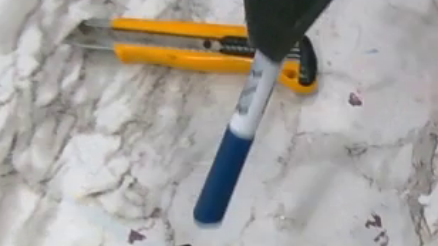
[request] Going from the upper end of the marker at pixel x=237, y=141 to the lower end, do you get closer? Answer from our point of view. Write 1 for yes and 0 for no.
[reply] 0
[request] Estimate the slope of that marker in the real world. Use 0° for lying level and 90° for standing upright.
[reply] 39°
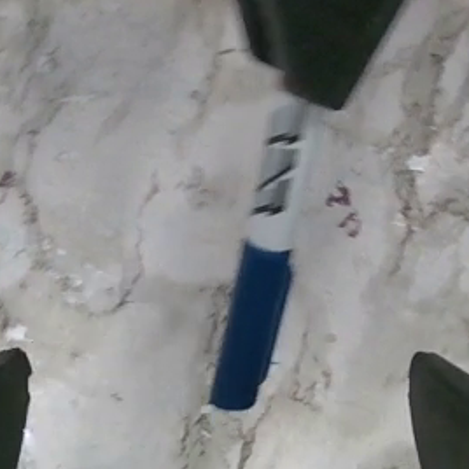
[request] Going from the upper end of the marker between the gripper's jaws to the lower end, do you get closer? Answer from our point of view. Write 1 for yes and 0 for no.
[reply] 0
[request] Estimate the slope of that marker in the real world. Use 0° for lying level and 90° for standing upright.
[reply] 27°
